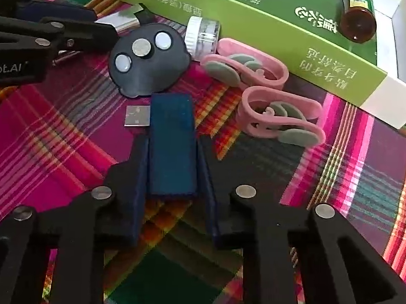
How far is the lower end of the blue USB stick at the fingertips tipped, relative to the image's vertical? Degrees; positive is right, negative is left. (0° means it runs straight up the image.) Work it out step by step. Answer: Ends: lower (173, 198); upper (171, 93)
Result: 1
